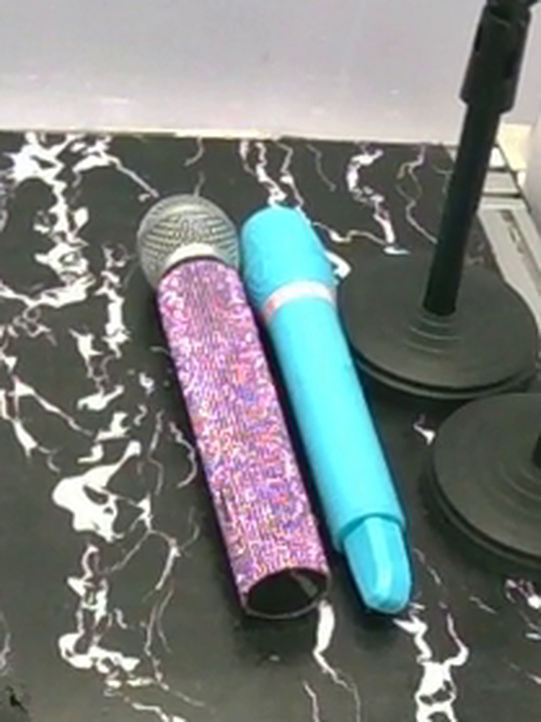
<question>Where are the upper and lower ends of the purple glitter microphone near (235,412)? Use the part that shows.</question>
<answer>(173,197) and (295,615)</answer>
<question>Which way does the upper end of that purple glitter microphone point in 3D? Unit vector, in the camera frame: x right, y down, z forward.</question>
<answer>x=-0.22, y=-0.68, z=0.70</answer>
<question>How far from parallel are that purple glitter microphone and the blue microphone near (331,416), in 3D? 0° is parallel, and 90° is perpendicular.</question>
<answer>2 degrees</answer>
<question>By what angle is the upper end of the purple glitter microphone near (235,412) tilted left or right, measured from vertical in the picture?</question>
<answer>16 degrees left</answer>
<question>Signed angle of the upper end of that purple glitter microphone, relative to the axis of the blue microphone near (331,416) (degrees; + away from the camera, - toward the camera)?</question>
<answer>2</answer>
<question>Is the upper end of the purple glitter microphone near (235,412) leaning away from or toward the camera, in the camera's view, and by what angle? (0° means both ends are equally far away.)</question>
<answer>45 degrees away</answer>
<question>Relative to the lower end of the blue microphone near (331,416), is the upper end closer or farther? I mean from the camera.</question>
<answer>farther</answer>
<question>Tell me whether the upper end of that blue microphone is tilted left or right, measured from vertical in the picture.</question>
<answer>left</answer>
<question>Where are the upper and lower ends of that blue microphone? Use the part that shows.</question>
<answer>(260,210) and (398,611)</answer>
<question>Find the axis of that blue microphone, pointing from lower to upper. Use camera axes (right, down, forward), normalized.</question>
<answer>x=-0.22, y=-0.70, z=0.68</answer>
